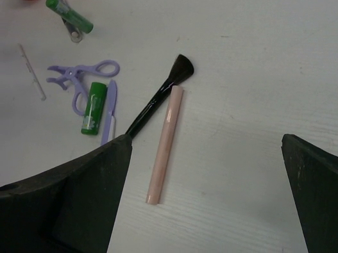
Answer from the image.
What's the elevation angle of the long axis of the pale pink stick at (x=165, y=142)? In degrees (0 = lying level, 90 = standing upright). 1°.
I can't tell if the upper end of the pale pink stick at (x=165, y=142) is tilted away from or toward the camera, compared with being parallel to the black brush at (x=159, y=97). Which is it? Away.
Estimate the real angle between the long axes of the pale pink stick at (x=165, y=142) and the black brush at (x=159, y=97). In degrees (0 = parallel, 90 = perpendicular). 31°.
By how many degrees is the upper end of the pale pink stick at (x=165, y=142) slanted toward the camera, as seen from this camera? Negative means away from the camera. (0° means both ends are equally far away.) -3
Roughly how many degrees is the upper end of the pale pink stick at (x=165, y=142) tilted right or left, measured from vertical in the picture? 12° right.
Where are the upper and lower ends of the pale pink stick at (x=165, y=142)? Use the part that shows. (x=178, y=86) and (x=152, y=204)
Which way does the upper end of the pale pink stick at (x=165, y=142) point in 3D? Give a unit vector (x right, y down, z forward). (0.21, -0.97, 0.11)
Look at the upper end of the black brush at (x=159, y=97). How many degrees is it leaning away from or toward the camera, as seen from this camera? 7° toward.
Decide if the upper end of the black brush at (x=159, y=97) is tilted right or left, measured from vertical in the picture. Right.
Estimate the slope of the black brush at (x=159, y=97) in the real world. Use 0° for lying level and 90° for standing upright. 1°.
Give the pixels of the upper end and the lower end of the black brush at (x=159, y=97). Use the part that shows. (x=189, y=59) and (x=128, y=136)
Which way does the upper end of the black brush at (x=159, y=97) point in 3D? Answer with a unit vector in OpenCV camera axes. (0.61, -0.77, -0.18)
